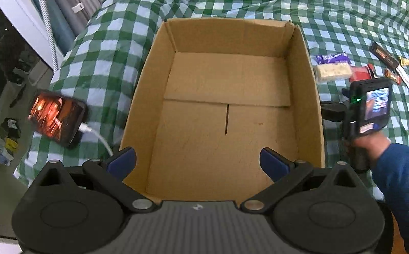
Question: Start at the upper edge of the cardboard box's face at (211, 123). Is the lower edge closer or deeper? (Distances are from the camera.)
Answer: closer

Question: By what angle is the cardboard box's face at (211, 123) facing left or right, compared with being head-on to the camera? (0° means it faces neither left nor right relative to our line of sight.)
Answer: left by 4 deg

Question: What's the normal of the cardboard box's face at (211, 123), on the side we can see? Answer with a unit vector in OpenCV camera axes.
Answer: [-0.10, -0.34, -0.93]

